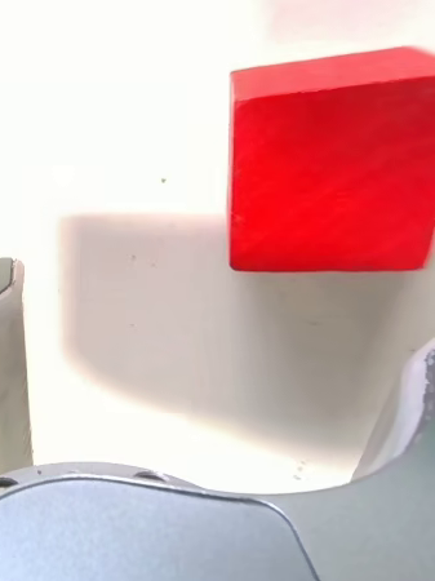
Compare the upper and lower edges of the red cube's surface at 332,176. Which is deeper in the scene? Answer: Lower
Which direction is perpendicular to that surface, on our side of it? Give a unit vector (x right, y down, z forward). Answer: (0.04, 0.51, -0.86)
